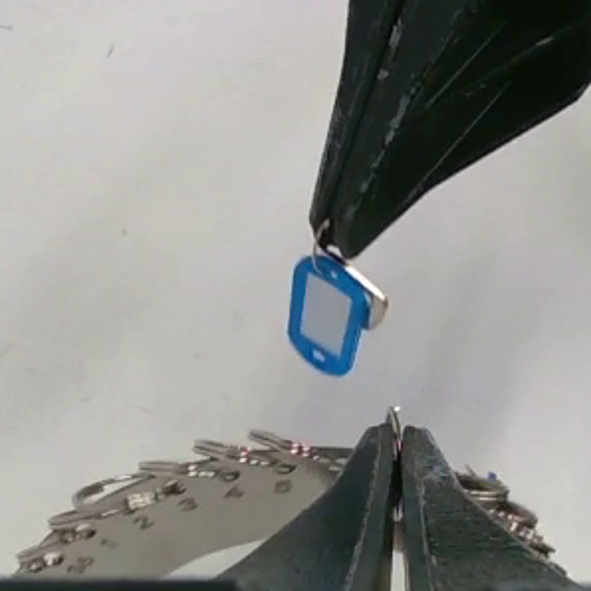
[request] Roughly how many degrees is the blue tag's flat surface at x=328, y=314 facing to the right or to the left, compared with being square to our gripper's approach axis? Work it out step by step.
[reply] Normal (right, down, forward): x=-0.52, y=0.48, z=-0.70
Fingers: x=0.09, y=-0.72, z=0.68
Result: 26° left
